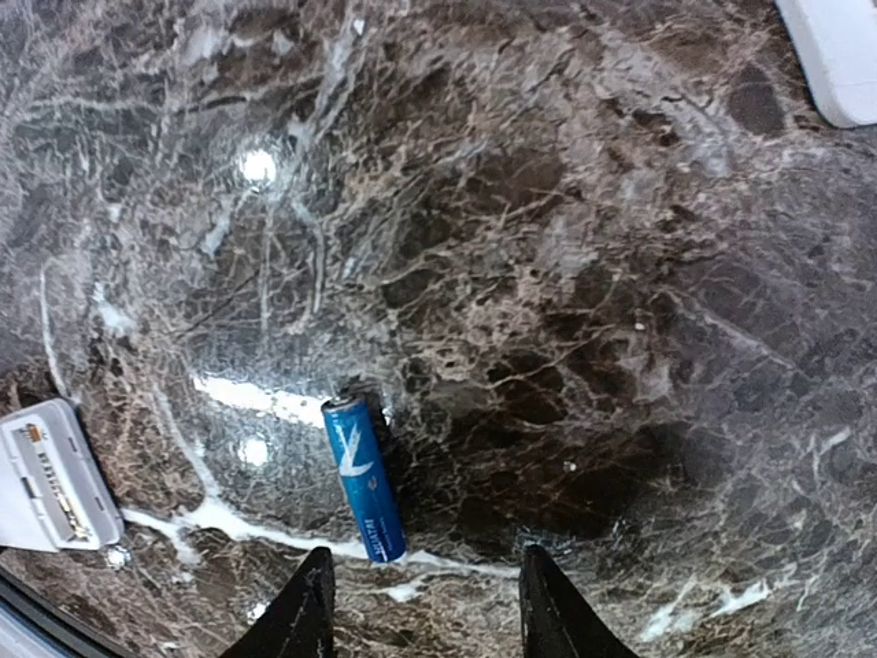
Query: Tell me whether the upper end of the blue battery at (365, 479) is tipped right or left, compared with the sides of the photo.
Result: Left.
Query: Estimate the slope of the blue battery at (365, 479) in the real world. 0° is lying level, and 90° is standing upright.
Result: 0°.
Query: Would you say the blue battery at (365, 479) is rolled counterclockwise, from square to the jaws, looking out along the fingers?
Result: Yes.
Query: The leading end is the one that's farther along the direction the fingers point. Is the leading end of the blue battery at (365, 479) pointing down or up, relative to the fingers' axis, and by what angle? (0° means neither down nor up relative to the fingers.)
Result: Up by 75°.
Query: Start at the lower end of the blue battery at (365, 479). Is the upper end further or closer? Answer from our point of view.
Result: Closer.
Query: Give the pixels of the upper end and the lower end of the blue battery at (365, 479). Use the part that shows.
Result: (341, 397) and (390, 561)
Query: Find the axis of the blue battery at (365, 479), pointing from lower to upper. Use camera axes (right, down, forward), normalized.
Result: (-0.21, -0.96, -0.17)
